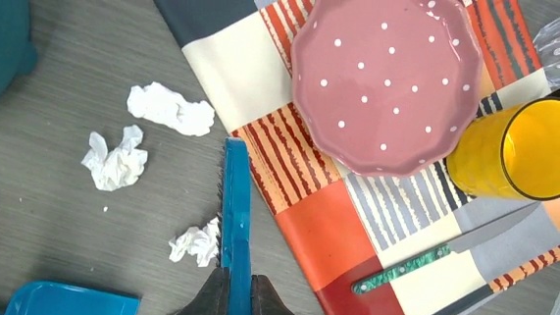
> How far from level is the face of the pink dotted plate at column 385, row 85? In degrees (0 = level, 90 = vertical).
1°
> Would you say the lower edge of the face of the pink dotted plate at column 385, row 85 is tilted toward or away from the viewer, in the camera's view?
toward
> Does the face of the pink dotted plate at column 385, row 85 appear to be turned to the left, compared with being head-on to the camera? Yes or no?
no
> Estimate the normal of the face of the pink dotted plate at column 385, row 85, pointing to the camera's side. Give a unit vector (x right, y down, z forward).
[0.19, -0.08, -0.98]
